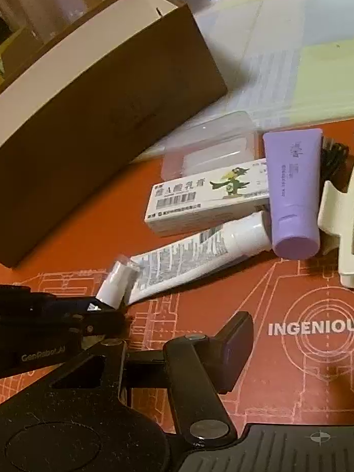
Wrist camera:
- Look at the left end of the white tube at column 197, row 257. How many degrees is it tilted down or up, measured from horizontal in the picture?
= down by 23°
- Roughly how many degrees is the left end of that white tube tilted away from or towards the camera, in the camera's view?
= away by 34°
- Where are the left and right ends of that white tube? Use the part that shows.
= column 122, row 290 and column 273, row 225
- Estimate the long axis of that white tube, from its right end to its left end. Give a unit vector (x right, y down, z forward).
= x=-0.75, y=0.35, z=0.56
